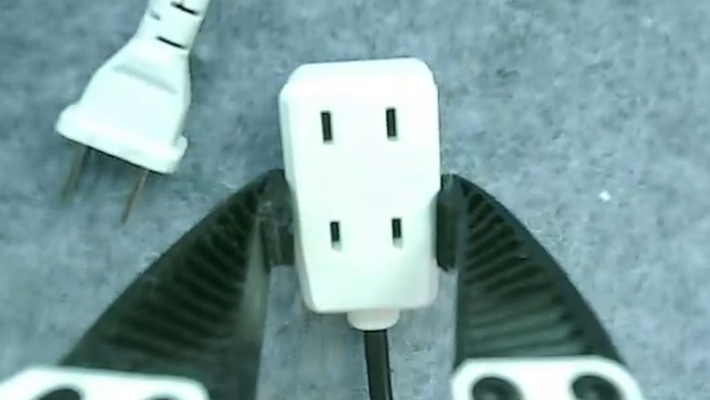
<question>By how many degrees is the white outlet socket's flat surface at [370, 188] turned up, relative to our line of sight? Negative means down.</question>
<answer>-24</answer>
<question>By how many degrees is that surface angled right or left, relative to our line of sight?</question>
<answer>1° left</answer>
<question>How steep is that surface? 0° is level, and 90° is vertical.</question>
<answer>6°</answer>
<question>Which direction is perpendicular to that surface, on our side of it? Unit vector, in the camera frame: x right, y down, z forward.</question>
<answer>[-0.04, 0.42, -0.90]</answer>
